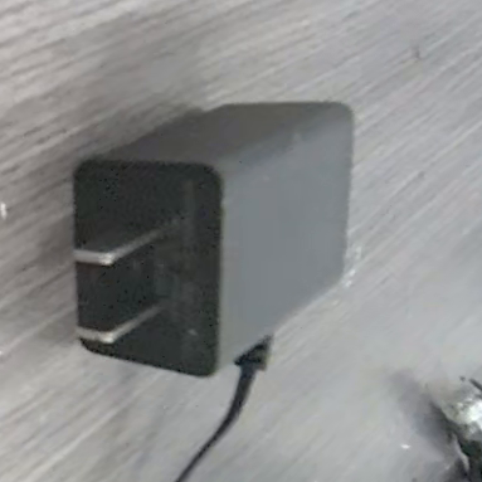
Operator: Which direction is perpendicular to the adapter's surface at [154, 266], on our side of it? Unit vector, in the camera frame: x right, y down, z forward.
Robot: x=-0.23, y=0.19, z=-0.95
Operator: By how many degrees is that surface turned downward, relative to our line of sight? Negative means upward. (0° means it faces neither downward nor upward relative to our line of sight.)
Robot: 13
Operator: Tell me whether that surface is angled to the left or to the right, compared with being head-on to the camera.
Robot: To the left
